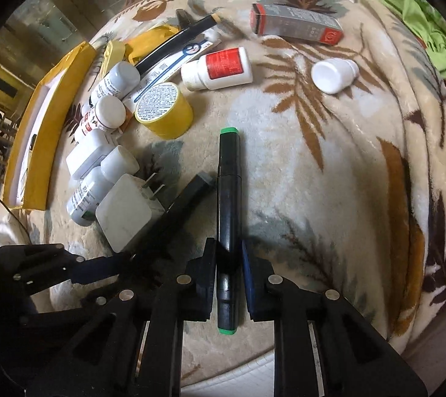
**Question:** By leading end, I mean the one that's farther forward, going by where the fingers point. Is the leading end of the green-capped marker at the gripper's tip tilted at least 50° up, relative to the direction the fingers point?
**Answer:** yes

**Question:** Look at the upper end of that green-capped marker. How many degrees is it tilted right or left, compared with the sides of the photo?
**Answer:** right by 1°

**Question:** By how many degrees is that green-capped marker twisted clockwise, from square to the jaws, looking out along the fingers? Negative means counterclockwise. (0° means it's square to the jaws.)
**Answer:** 1

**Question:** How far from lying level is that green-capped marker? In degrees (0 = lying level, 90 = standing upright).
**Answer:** 0°

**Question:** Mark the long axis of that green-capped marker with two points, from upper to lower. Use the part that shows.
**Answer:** [229, 127] and [227, 334]

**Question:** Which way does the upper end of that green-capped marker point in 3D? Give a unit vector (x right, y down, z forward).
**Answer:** [0.01, -0.99, 0.14]

